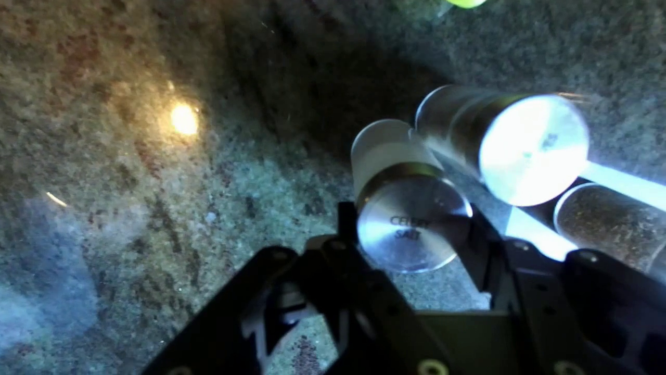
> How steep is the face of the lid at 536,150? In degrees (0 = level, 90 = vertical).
6 degrees
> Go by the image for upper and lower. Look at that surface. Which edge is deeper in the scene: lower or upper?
lower
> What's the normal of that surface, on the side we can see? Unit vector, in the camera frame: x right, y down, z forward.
(-0.01, 0.33, -0.94)
